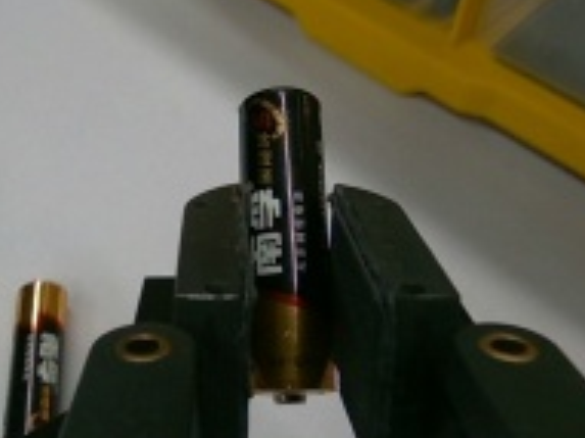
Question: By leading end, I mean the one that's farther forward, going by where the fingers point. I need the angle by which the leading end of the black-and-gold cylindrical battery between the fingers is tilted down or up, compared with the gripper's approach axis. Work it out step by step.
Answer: Ends: upper column 279, row 89; lower column 296, row 399
Axis, lower to upper (right, down, forward): [-0.05, -0.97, 0.24]
Fingers: [-0.09, -0.33, 0.94]
Result: 56° up

